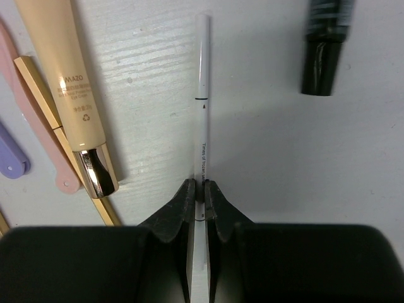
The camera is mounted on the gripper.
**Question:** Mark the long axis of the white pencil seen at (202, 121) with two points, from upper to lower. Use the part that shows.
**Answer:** (204, 14) and (199, 220)

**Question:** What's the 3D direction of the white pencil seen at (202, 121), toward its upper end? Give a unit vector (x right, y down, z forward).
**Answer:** [0.02, -0.95, -0.30]

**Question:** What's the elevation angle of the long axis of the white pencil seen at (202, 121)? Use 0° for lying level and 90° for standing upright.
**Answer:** 1 degree

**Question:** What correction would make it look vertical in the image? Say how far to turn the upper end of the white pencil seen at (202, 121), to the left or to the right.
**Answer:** turn it 1 degree to the left

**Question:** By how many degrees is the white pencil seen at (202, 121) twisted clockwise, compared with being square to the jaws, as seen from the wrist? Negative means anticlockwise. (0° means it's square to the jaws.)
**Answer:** 2

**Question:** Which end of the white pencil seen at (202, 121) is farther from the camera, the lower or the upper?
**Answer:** the lower end

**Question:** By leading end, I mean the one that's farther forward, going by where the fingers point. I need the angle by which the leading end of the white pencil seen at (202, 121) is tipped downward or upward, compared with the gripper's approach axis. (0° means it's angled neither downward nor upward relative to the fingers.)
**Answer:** 58 degrees upward

